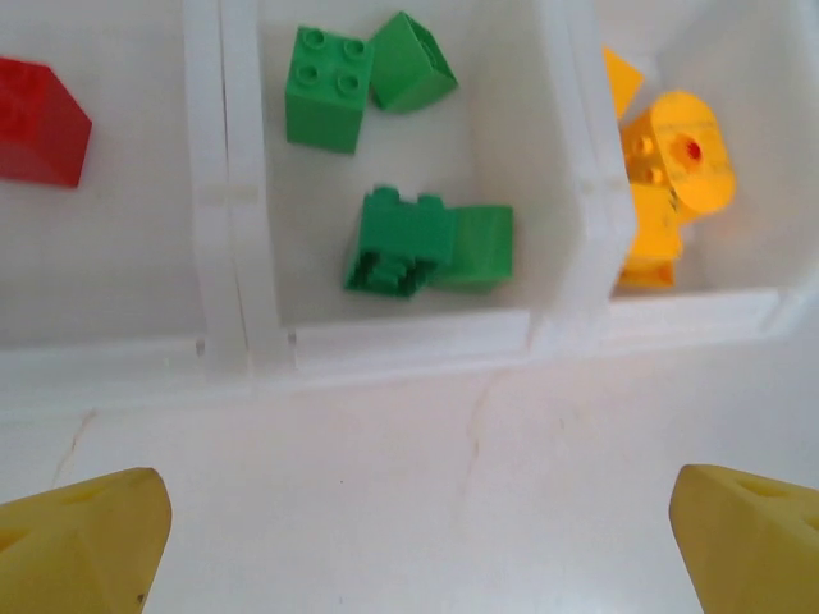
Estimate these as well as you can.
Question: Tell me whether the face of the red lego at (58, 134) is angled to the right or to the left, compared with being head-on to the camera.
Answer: To the right

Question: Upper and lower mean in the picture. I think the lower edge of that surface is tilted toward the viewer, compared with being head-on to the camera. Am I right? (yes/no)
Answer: No

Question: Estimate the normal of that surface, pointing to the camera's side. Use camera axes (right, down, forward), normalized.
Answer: x=0.98, y=0.15, z=0.14

